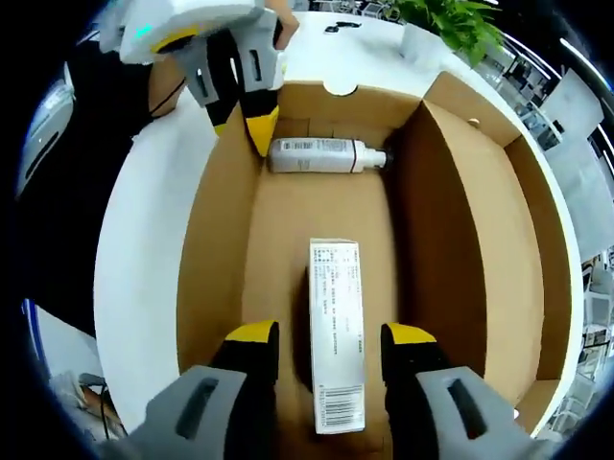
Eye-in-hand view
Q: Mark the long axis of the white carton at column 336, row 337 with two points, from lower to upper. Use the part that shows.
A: column 337, row 433 and column 333, row 238
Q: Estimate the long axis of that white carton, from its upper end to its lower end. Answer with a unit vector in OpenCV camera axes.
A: x=0.00, y=0.93, z=-0.37
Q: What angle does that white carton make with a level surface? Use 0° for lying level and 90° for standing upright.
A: 1 deg.
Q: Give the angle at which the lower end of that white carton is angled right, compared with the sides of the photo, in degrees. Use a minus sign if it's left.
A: 1
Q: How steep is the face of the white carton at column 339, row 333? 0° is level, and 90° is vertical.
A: 1 deg.
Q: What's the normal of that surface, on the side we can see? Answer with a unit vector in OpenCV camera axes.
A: x=0.00, y=-0.37, z=-0.93
